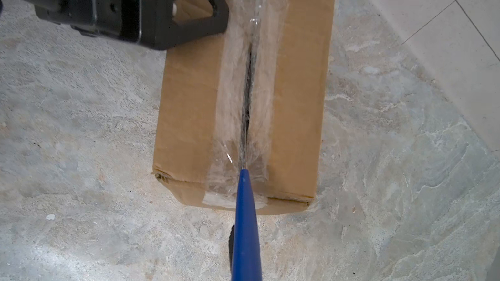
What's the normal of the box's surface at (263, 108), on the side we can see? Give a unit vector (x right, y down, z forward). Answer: (0.25, -0.30, -0.92)
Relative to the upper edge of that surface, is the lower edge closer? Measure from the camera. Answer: Yes.
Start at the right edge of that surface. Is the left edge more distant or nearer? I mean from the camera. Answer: Nearer.
